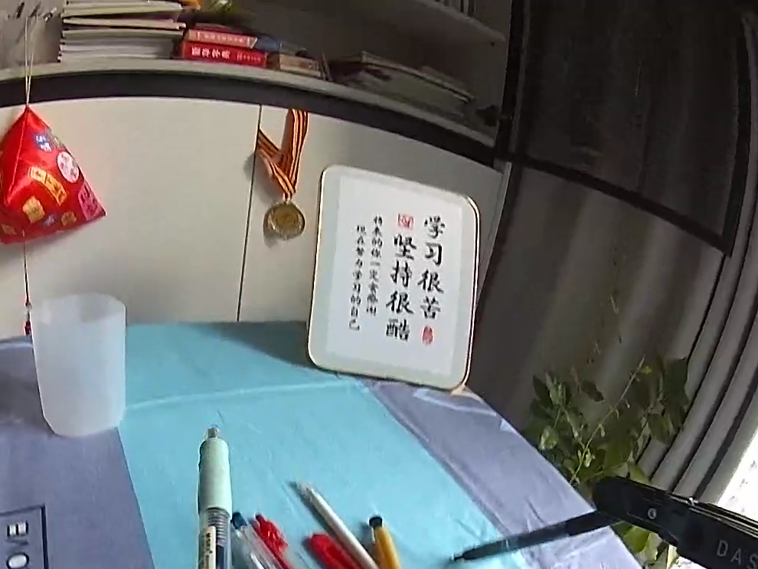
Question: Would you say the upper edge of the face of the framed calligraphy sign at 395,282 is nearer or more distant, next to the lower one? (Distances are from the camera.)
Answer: More distant.

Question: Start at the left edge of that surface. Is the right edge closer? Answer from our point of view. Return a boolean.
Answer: False

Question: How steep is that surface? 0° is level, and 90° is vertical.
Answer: 65°.

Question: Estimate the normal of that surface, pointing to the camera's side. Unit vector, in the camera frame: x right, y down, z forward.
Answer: x=0.31, y=-0.16, z=-0.94

